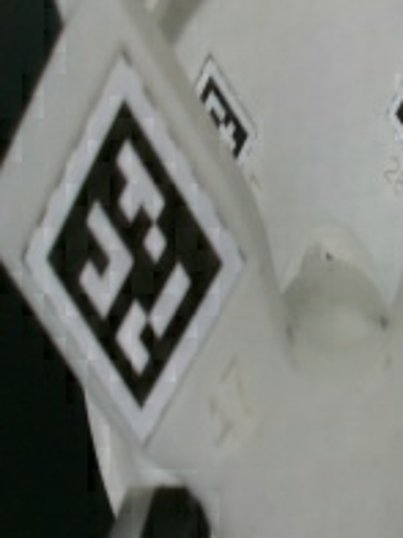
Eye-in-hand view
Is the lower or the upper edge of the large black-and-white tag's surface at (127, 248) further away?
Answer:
The lower edge
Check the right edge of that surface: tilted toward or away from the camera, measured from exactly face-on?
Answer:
Toward the camera
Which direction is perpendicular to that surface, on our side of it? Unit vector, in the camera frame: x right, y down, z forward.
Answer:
(-0.28, 0.20, -0.94)
